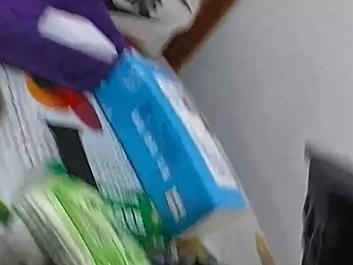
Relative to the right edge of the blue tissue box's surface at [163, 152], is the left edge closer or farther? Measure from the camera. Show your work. Normal (right, down, forward): x=-0.49, y=-0.10, z=-0.86
Result: Farther
